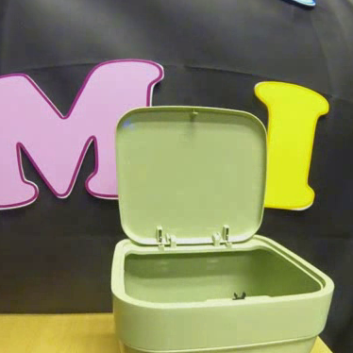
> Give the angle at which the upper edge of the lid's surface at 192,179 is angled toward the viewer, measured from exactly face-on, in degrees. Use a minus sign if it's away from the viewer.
4
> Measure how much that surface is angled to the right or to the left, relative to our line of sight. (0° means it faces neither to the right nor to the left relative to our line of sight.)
14° to the right
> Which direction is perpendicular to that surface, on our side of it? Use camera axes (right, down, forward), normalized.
[0.19, 0.06, -0.98]
